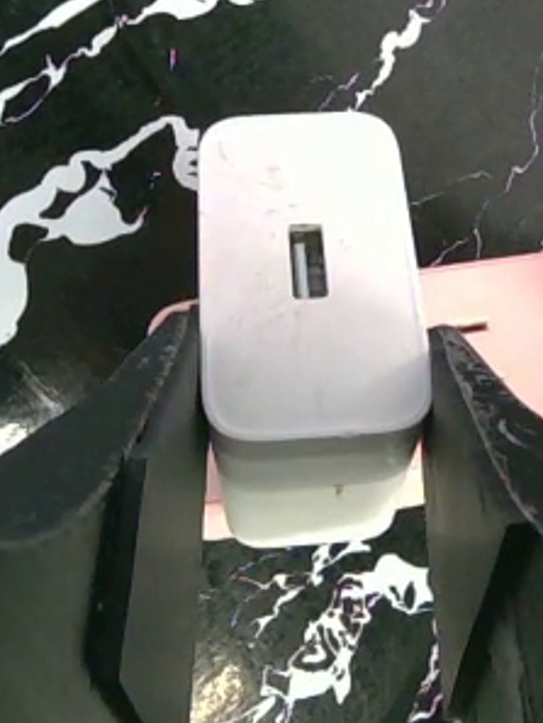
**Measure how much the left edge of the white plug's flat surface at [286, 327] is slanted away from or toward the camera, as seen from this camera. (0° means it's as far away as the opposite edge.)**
1 degree toward

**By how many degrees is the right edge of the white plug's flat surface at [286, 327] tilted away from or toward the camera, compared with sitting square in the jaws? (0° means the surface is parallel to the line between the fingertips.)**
3 degrees away

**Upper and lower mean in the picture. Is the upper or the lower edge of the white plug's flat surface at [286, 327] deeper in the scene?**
Upper

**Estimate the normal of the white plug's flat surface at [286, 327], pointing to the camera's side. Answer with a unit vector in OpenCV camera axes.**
(0.01, -0.40, -0.92)

